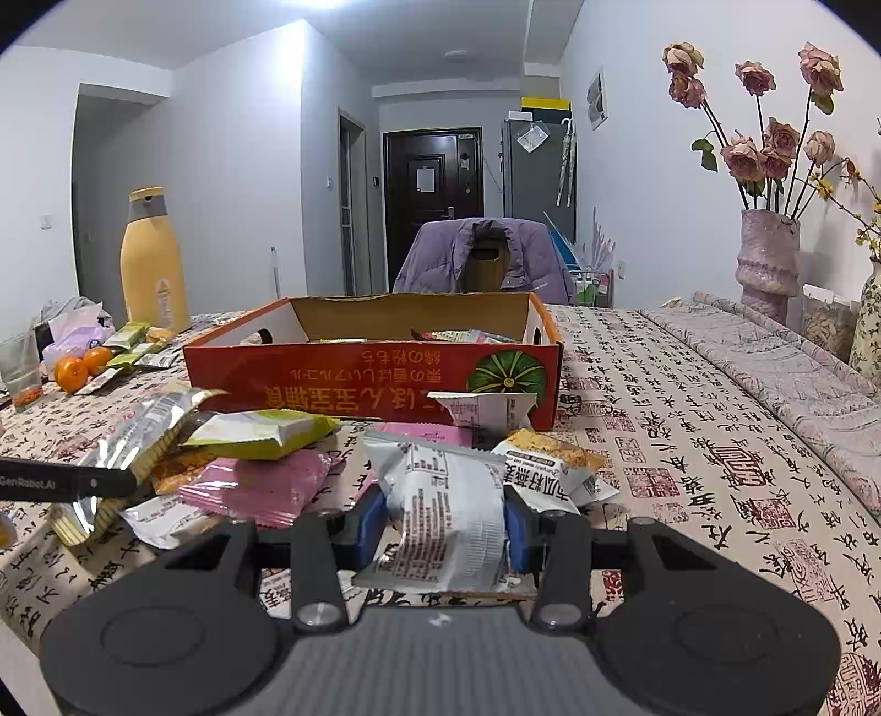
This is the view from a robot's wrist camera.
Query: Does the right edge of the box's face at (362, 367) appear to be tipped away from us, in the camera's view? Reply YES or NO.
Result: NO
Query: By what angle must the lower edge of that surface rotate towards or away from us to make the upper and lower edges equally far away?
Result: Turn it 23° towards us
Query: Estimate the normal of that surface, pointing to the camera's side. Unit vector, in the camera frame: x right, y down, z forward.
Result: [-0.12, 0.36, -0.93]
